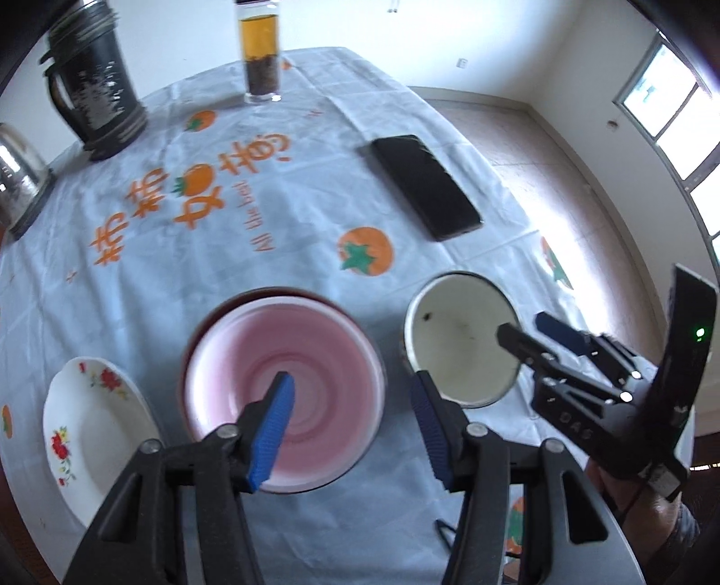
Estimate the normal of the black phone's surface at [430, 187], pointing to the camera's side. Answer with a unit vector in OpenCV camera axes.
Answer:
[0.14, -0.34, -0.93]
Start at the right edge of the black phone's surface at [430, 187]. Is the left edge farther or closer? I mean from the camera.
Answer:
Closer.
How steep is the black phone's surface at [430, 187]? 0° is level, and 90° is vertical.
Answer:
2°.
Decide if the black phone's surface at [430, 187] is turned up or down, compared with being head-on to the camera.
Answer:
Up.
